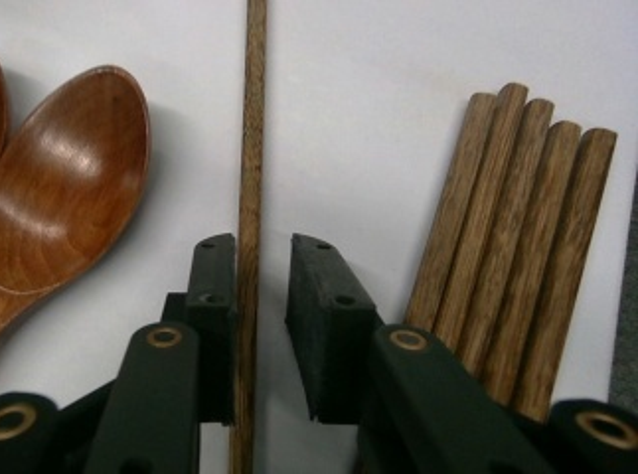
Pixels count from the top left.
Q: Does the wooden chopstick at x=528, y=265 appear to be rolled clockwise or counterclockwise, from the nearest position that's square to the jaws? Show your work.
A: Ends: upper x=567, y=123; lower x=491, y=399
Axis, lower to upper (right, down, forward): x=0.35, y=-0.88, z=0.32
Fingers: x=-0.22, y=-0.31, z=0.93
Result: CW
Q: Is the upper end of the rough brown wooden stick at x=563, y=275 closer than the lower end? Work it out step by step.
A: Ends: upper x=602, y=129; lower x=526, y=415
Axis, lower to upper (right, down, forward): x=0.37, y=-0.87, z=0.34
Result: No
